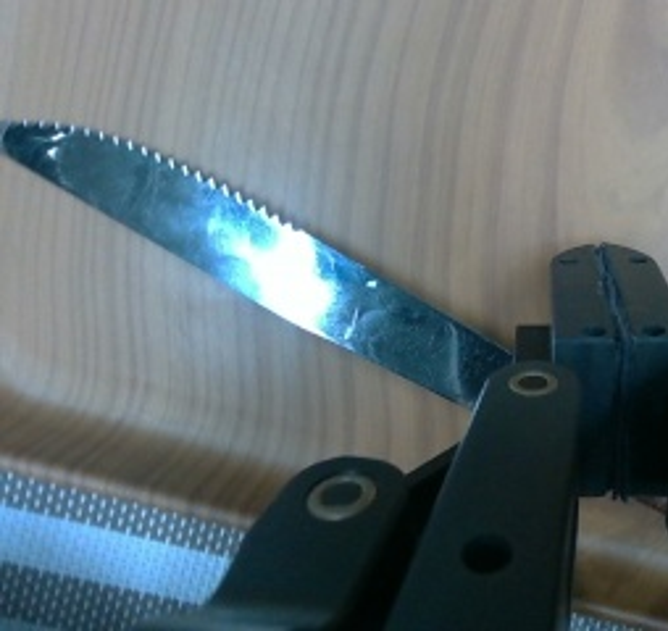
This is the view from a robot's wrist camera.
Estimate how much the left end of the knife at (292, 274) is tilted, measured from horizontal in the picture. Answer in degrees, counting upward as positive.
29
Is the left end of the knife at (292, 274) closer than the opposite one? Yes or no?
no
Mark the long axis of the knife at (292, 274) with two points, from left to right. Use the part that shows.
(8, 116) and (493, 387)
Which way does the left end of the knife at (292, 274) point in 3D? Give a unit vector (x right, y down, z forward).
[-0.84, -0.50, 0.20]
